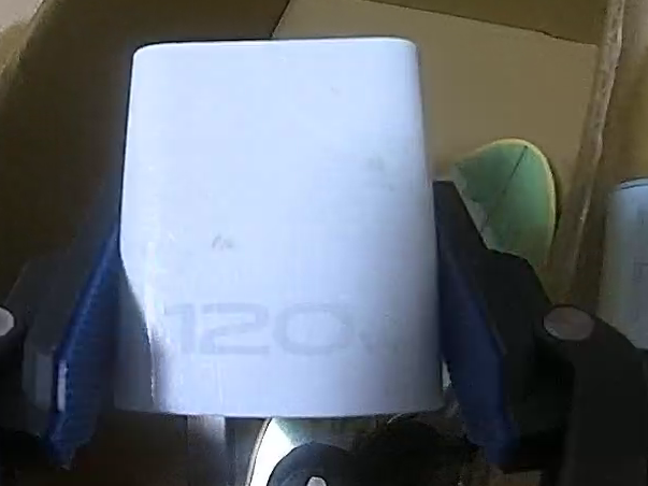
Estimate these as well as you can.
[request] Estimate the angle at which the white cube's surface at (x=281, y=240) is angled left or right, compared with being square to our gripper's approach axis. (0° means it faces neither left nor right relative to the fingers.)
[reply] left by 4°
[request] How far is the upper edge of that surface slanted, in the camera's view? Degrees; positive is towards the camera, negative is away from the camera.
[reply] -8
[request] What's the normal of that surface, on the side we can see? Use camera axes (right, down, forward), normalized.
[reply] [0.03, -0.14, -0.99]
